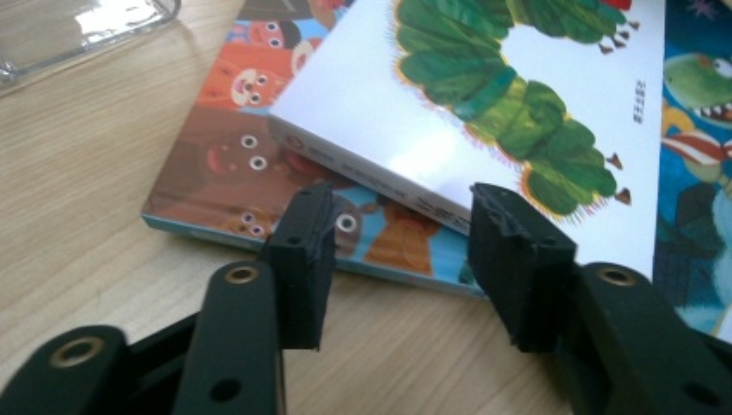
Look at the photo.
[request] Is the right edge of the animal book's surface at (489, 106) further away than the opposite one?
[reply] Yes
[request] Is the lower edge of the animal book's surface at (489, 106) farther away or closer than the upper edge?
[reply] Closer
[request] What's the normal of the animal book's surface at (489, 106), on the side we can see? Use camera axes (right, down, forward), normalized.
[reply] [0.18, -0.38, -0.91]
